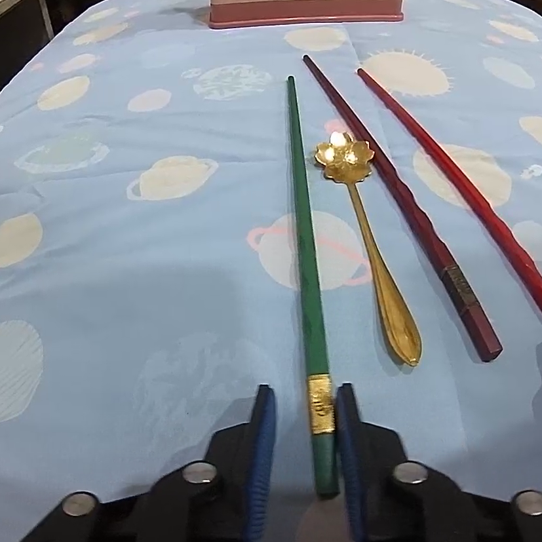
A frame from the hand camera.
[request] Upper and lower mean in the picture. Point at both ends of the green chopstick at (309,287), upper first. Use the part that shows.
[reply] (290,76) and (328,497)
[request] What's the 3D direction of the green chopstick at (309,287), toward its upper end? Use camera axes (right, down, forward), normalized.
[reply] (-0.02, -0.81, 0.58)
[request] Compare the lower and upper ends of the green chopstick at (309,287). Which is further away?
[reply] Upper.
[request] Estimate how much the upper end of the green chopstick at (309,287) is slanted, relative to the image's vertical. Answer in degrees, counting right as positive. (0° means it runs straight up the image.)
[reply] -5
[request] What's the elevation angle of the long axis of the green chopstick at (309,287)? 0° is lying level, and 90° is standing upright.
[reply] 0°.
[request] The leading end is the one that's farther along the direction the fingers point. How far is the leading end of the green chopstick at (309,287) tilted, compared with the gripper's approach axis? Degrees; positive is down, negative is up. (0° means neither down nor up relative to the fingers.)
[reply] -42
